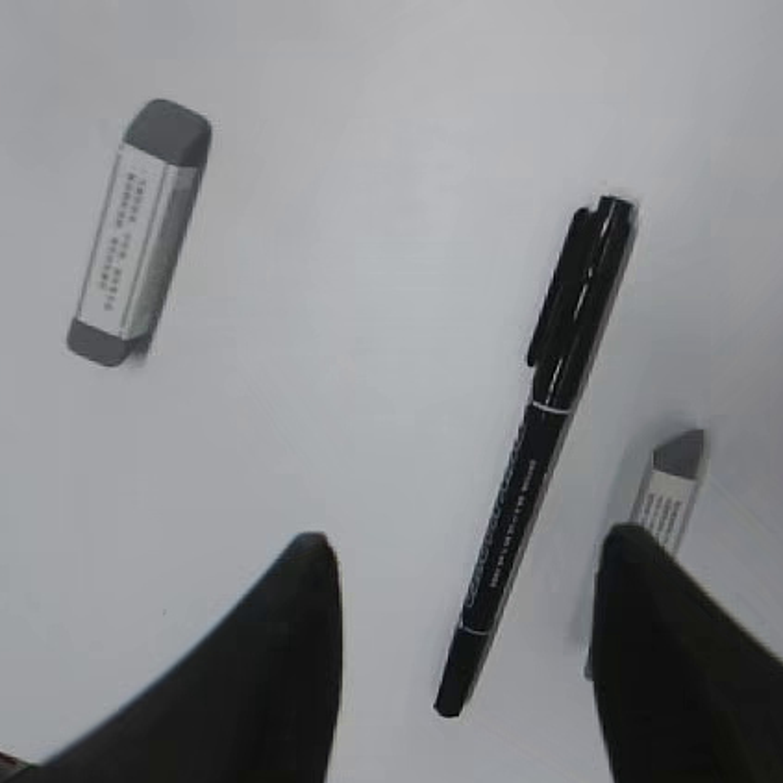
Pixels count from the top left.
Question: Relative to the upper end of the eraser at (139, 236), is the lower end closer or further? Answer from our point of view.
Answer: further

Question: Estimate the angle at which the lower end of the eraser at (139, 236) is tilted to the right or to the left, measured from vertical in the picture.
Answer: left by 16 degrees

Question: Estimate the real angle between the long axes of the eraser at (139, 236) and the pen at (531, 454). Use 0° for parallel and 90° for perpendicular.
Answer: 6 degrees

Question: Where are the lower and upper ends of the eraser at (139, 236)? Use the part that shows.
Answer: (103, 364) and (176, 104)

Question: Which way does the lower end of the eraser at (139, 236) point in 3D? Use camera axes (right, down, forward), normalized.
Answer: x=-0.34, y=0.90, z=0.28

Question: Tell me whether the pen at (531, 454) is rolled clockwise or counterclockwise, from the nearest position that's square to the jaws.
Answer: CW

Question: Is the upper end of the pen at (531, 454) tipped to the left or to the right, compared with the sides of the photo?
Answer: right

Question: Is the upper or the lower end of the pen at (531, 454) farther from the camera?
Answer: lower

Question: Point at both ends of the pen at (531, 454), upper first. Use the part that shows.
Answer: (613, 197) and (448, 717)

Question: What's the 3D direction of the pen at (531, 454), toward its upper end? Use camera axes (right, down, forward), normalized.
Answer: x=0.24, y=-0.92, z=-0.31

